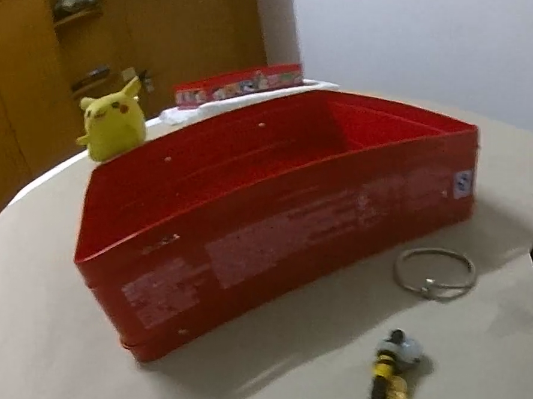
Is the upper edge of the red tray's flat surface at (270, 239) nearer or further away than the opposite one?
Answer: Nearer
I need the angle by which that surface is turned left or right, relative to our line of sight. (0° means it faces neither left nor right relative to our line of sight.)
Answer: 24° right
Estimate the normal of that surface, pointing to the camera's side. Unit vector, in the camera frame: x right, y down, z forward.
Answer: x=0.37, y=0.28, z=-0.89
